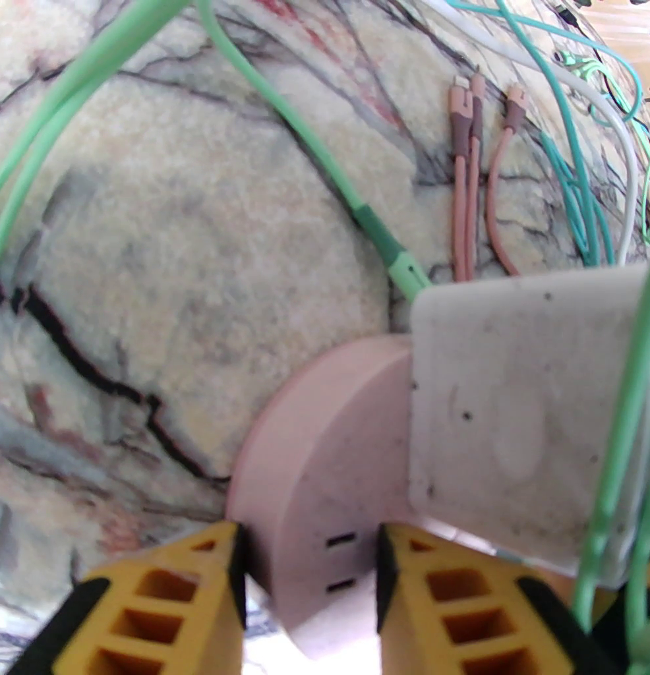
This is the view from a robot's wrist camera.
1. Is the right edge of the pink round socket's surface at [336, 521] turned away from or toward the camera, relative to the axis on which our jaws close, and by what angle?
Away from the camera by 26°.
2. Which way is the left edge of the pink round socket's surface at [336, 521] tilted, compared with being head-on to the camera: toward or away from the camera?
Toward the camera.
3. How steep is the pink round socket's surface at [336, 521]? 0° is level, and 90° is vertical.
3°.
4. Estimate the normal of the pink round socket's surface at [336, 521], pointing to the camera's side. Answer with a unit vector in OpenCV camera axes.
x=0.50, y=-0.01, z=-0.87
